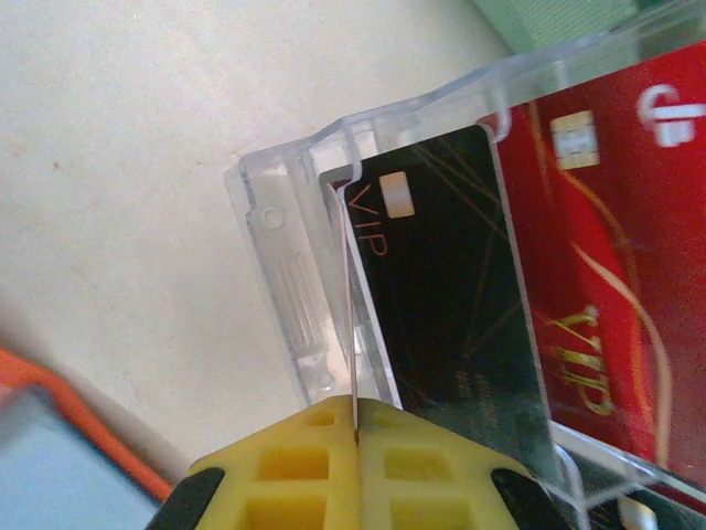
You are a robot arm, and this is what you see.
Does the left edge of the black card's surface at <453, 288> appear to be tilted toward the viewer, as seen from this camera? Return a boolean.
false
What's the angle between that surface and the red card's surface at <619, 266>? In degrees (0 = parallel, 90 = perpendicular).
6 deg
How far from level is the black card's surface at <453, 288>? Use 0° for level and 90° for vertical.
61 deg
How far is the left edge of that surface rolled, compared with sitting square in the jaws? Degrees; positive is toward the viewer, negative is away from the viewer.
-46
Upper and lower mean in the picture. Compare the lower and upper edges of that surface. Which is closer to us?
the upper edge
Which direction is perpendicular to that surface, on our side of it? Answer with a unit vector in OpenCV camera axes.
[-0.72, 0.32, -0.62]
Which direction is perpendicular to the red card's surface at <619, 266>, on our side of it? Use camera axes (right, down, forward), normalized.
[-0.78, 0.35, -0.53]
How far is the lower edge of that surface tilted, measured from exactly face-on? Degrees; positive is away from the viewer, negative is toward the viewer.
22
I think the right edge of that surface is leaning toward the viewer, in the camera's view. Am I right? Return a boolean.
true
